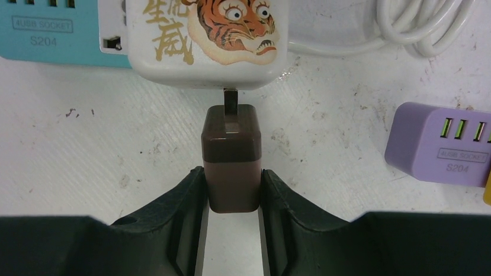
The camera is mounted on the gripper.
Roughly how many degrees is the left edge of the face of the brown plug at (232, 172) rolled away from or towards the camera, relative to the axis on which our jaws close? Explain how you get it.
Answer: Normal (right, down, forward): [0.08, 0.34, -0.94]
Line between the fingertips: [1.00, 0.00, 0.03]
Result: Towards the camera by 3°.
